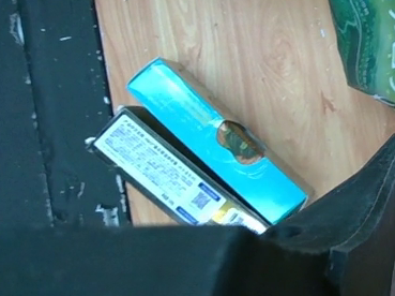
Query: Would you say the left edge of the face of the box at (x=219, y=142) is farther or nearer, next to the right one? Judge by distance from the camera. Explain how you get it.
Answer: Normal (right, down, forward): [-0.31, 0.04, -0.95]
Result: Farther
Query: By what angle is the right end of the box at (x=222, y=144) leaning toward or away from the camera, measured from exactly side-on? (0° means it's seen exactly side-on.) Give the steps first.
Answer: Ends: right (x=294, y=213); left (x=143, y=68)
Axis, left to right (right, down, forward): [0.67, 0.71, -0.20]
Result: Toward by 10 deg
